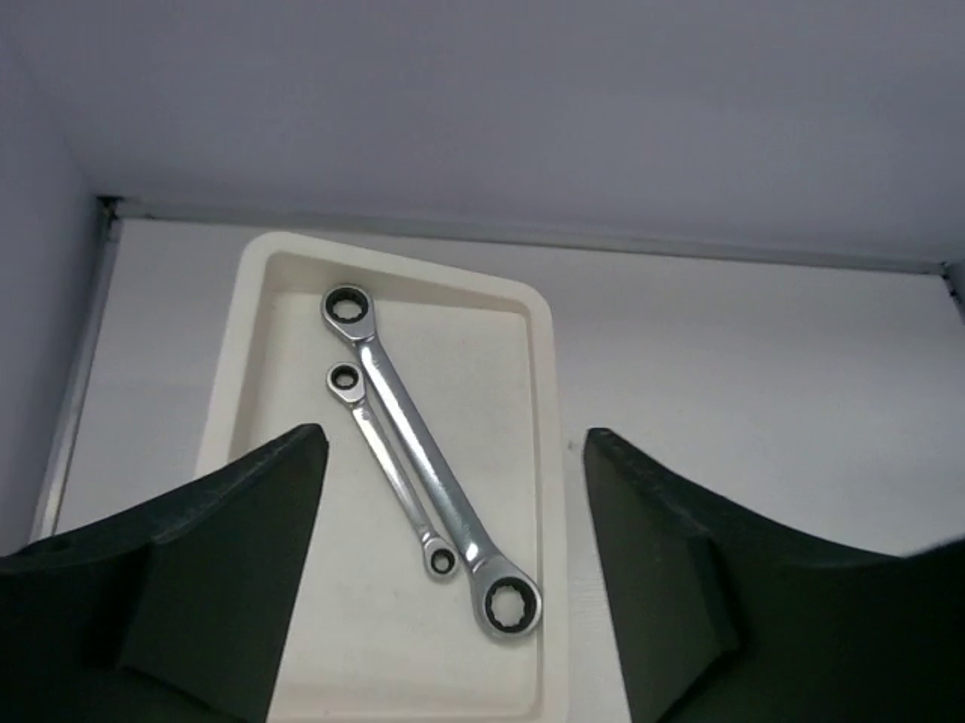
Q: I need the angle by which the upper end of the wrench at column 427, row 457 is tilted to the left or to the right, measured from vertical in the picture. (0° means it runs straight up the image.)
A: to the left by 28 degrees
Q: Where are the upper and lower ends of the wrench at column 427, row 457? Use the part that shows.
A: column 337, row 286 and column 522, row 637
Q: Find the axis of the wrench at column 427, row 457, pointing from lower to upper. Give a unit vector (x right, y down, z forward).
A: (-0.48, -0.86, 0.17)
